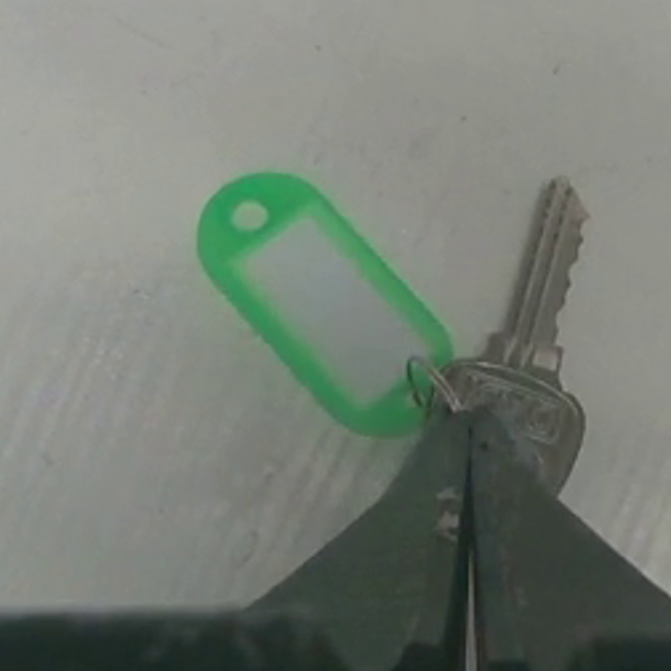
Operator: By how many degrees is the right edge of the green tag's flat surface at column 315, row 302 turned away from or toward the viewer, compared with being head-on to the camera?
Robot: 7° toward
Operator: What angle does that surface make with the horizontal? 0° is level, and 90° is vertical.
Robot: 0°
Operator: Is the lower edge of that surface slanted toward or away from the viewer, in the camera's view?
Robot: Toward
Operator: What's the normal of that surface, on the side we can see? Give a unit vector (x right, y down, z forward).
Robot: x=-0.09, y=-0.21, z=-0.97
